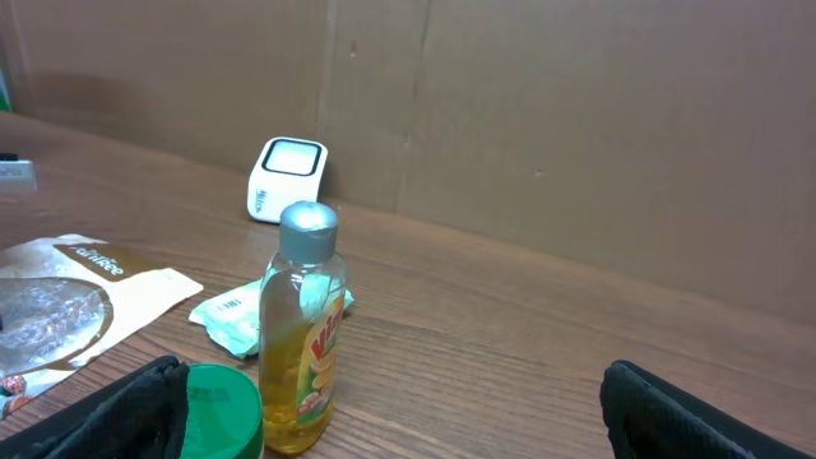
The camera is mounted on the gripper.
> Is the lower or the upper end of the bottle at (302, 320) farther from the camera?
The lower end.
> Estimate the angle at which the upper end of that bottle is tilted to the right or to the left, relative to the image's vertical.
4 degrees to the right.
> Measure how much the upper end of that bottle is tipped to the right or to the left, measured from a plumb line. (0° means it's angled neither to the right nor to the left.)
0 degrees.
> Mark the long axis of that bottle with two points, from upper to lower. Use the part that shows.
(311, 202) and (292, 453)
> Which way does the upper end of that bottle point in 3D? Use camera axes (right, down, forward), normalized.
x=0.14, y=-0.94, z=-0.31
